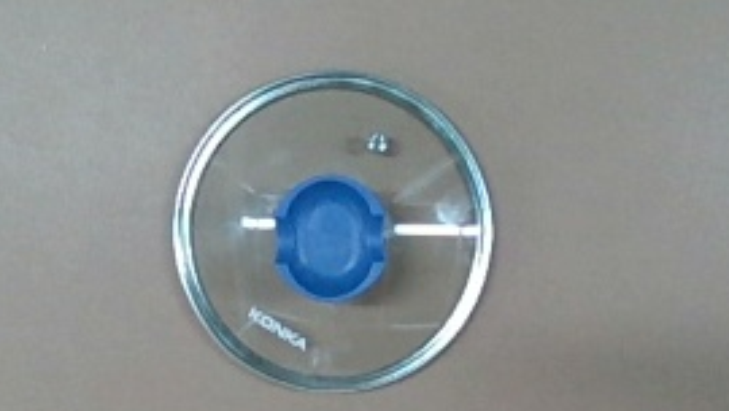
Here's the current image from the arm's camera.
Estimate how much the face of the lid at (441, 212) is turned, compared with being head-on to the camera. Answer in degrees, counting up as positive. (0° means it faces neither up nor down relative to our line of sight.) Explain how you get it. Normal (right, down, forward): [0.01, -0.02, -1.00]
Result: 1
